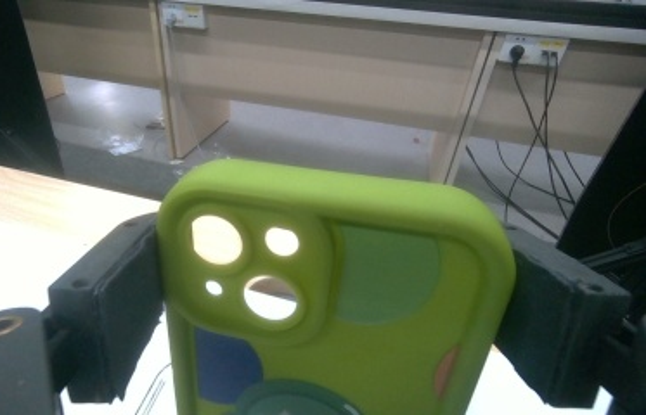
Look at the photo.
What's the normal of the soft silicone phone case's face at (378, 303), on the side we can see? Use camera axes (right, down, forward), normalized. [-0.07, 0.30, -0.95]
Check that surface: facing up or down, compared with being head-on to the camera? Down.
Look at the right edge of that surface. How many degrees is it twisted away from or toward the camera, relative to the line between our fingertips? 11 deg toward.
